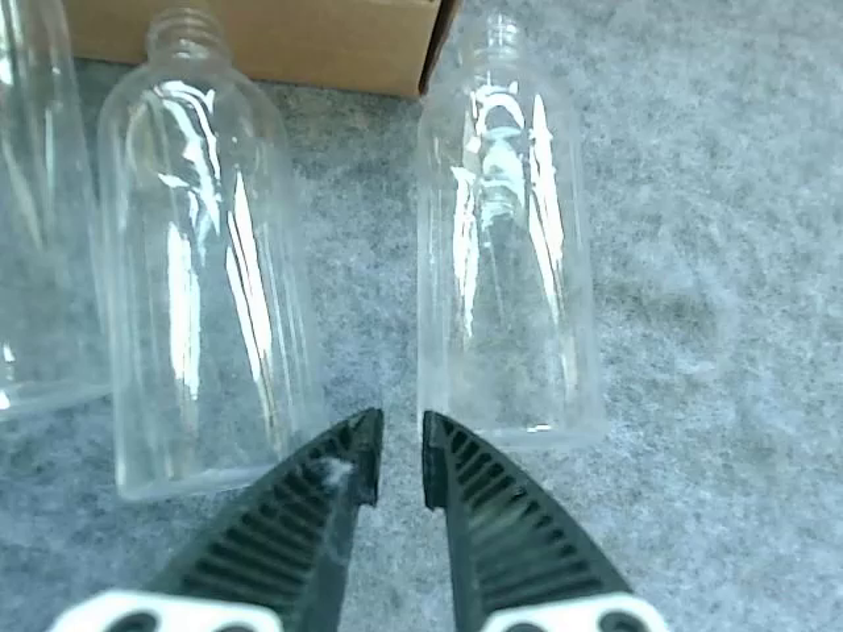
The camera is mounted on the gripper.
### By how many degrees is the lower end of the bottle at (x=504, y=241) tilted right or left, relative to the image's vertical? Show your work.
Ends: lower (x=520, y=447); upper (x=487, y=16)
Result: Right by 4 deg

